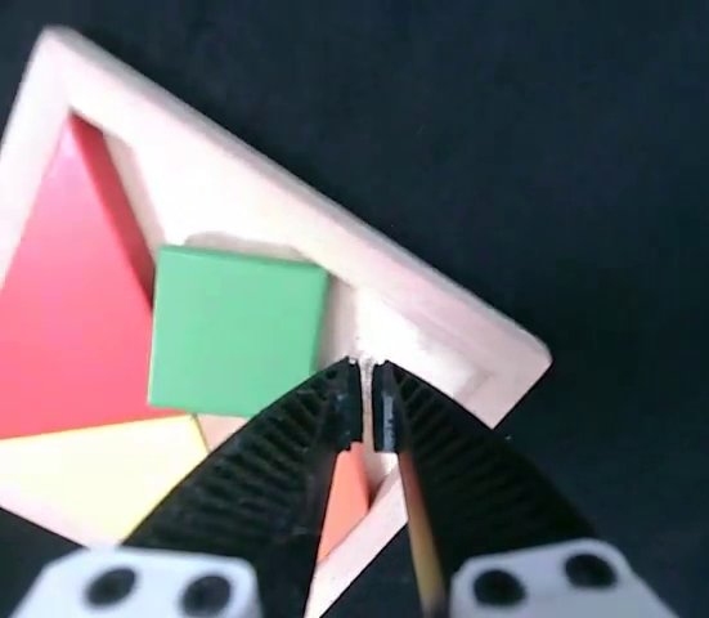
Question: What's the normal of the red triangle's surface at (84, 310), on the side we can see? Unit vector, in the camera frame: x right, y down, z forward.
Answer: (-0.14, 0.39, -0.91)

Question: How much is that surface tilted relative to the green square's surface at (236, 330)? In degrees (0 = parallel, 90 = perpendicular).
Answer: 4°

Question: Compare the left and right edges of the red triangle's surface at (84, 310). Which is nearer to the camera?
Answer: Right

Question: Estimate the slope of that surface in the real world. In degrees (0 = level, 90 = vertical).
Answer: 1°

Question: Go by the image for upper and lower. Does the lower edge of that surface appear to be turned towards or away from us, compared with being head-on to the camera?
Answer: Away

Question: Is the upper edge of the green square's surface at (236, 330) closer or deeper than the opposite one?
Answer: Closer

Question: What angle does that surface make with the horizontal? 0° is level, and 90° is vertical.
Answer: 3°

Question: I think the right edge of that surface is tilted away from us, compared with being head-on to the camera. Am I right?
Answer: No

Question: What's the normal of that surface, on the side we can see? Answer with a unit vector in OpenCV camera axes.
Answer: (-0.13, 0.32, -0.94)

